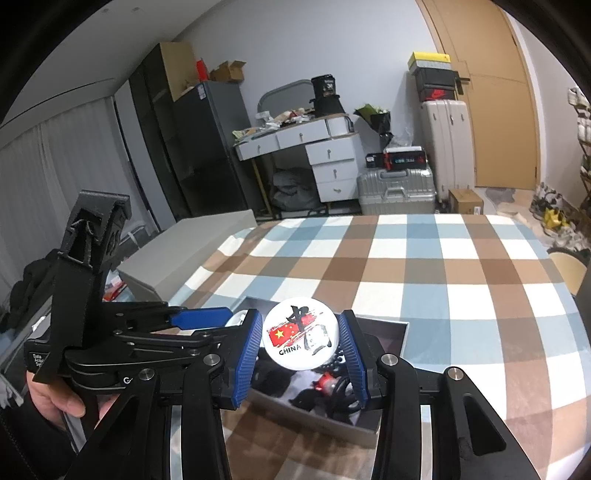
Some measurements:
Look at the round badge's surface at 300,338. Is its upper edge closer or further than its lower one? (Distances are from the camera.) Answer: further
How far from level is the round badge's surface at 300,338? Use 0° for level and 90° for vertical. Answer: 28 deg
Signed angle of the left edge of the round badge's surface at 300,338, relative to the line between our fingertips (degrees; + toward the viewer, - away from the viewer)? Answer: 0
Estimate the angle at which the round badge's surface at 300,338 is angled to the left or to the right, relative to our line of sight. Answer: 0 deg
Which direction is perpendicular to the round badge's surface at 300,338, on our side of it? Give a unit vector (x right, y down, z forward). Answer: x=-0.01, y=-0.63, z=-0.78
